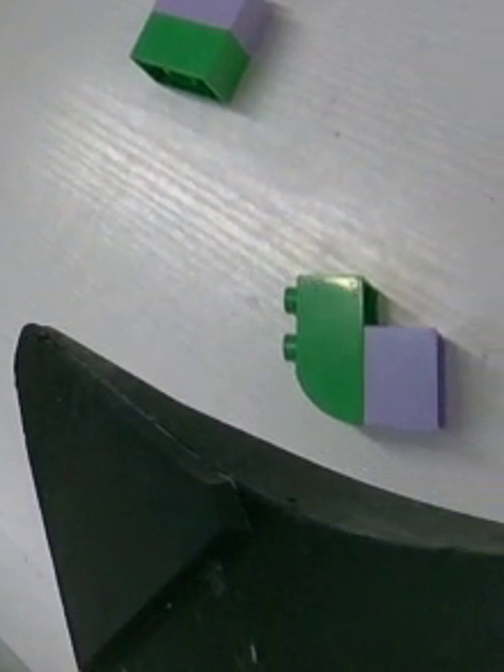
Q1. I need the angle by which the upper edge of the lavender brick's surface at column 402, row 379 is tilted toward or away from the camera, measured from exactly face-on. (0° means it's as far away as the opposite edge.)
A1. away by 3 degrees

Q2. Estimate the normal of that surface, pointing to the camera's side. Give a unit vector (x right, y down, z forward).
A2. [-0.20, -0.09, -0.98]

